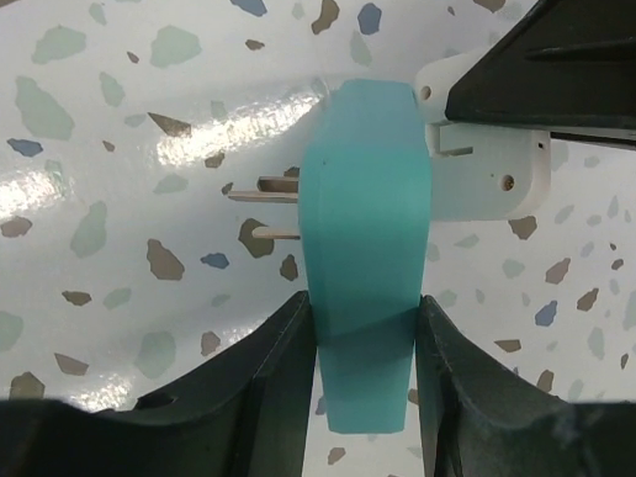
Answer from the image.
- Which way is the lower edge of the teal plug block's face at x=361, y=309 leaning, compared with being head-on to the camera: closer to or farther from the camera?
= Farther from the camera.
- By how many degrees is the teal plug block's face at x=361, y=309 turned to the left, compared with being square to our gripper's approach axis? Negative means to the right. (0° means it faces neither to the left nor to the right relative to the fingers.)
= -1
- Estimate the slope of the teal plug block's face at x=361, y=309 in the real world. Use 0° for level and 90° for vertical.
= 38°.
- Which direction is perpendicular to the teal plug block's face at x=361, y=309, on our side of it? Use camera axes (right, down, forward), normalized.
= x=-0.09, y=0.63, z=-0.77
